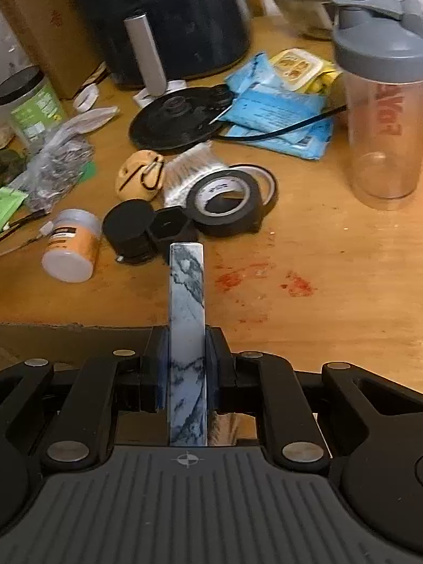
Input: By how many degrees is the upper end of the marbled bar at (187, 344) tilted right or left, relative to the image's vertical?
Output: 1° left
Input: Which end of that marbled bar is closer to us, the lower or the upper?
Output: The lower end
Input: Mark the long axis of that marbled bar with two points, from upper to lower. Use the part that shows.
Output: (186, 243) and (188, 445)
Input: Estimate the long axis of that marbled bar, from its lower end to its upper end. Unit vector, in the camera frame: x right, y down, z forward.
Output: (-0.03, -0.95, 0.30)
